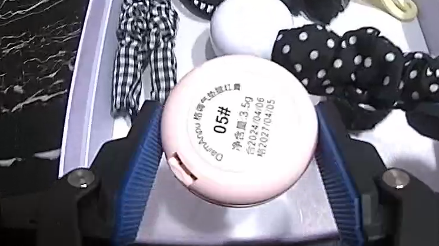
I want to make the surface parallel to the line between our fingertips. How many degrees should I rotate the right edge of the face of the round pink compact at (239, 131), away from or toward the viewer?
Turn it toward the viewer by 2°.
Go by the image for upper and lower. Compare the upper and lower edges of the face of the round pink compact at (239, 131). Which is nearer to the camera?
Lower.
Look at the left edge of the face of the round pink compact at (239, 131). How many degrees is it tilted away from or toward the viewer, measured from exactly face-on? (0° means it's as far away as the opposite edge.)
Toward by 3°.
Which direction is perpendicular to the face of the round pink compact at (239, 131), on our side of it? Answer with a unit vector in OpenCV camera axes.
(0.00, -0.27, -0.96)
